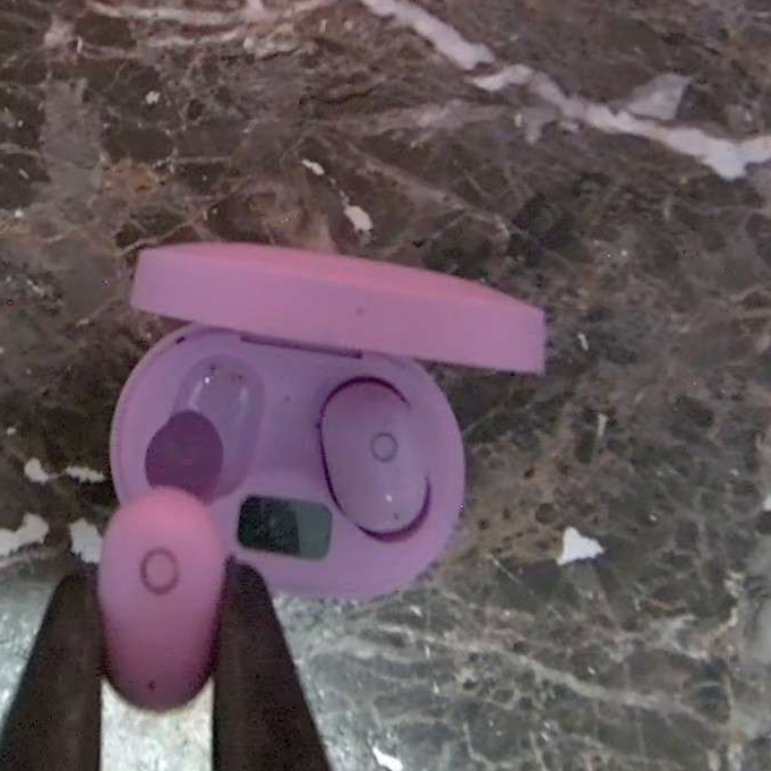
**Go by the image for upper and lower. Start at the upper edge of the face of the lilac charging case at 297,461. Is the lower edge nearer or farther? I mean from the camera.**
farther

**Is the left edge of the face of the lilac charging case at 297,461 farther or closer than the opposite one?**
closer

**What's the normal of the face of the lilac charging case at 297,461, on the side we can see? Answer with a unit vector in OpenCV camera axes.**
(0.33, 0.13, -0.94)

